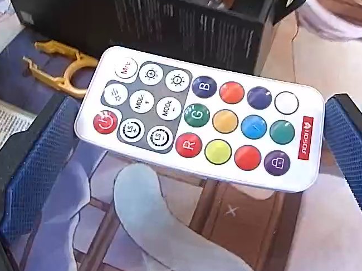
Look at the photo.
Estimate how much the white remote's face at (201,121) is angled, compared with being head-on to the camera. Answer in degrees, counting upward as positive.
18

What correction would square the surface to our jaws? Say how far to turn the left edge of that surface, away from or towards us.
Turn it towards us by 1°.

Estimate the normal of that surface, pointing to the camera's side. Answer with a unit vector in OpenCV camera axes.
(-0.06, -0.27, -0.96)

